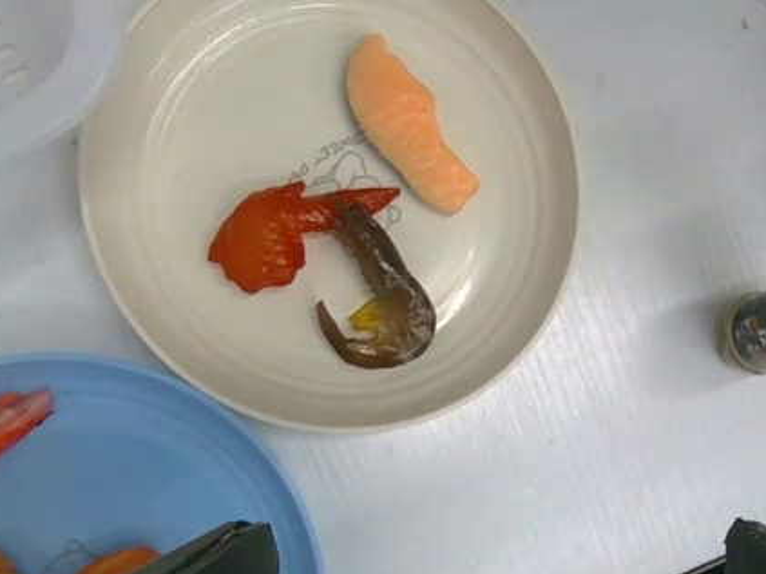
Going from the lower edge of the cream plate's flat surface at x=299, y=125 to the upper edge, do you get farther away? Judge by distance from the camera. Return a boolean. true
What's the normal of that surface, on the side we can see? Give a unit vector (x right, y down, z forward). [0.04, -0.15, -0.99]
